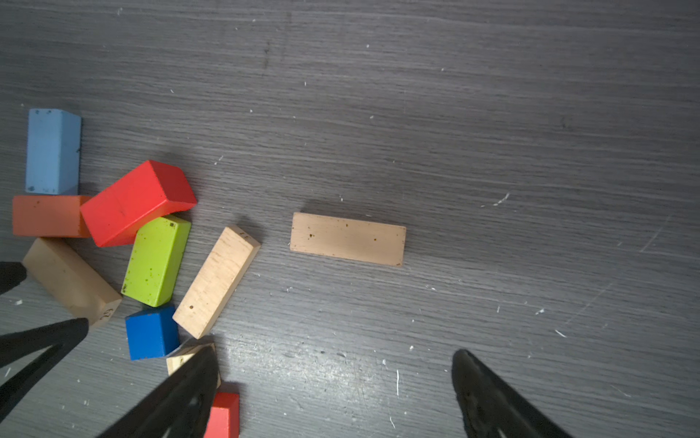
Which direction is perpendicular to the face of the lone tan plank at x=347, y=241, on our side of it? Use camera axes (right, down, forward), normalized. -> (-0.08, 0.02, -1.00)
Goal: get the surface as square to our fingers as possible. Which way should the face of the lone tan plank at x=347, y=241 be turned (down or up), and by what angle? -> turn it 25 degrees down
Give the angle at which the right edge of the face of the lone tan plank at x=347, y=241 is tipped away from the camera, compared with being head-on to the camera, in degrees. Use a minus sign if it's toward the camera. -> -5
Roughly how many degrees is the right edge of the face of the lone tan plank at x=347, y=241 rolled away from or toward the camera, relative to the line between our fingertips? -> 8 degrees toward
